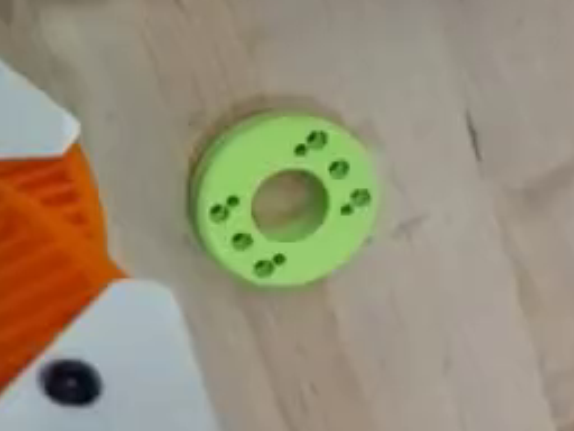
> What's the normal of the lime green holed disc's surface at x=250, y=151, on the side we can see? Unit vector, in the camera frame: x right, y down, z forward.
[0.35, 0.33, -0.88]
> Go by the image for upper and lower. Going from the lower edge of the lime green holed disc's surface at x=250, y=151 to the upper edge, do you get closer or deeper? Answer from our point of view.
Closer
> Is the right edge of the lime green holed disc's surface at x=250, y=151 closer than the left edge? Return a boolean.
False
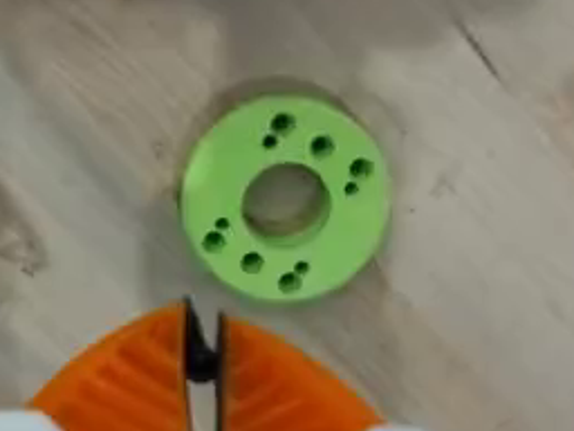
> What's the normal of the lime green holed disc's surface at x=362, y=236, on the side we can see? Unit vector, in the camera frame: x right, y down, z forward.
[0.10, 0.28, -0.95]
